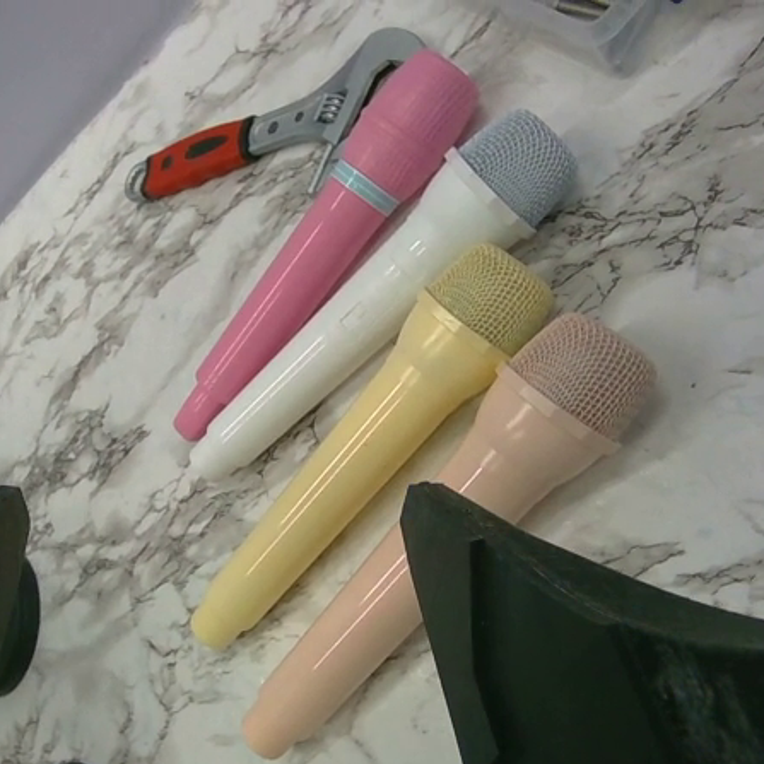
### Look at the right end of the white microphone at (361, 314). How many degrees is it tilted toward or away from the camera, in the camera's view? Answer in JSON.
{"direction": "toward", "degrees": 23}

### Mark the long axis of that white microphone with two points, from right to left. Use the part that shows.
(550, 129) and (198, 474)

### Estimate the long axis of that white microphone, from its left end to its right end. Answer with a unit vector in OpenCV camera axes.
(0.69, -0.62, -0.38)

